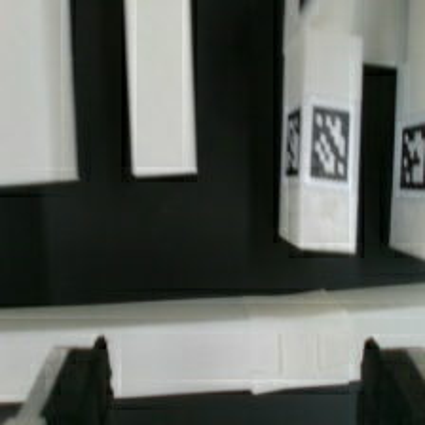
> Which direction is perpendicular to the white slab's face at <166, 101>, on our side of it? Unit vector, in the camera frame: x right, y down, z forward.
(0.05, 0.07, -1.00)
